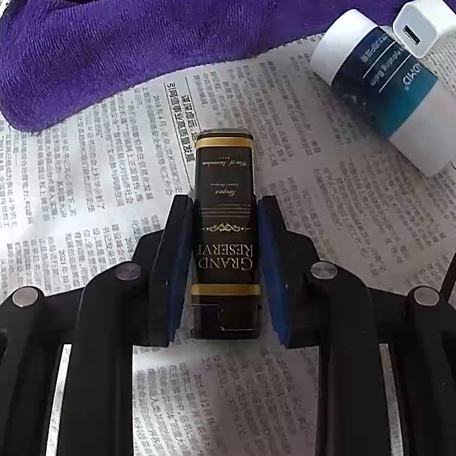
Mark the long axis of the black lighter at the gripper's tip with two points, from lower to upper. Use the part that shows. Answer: (227,339) and (224,129)
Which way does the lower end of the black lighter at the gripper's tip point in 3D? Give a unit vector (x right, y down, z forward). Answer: (0.01, 0.98, -0.19)
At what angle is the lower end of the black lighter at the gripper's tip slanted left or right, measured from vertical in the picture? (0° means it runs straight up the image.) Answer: Right by 1 degree.
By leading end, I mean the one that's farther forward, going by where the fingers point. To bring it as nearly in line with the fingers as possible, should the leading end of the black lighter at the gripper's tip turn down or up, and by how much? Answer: Turn it down by 45 degrees.
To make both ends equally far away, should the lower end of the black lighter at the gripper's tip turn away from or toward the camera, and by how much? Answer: Turn it away from the camera by 11 degrees.
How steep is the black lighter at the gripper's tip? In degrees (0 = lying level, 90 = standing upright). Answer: 1 degree.
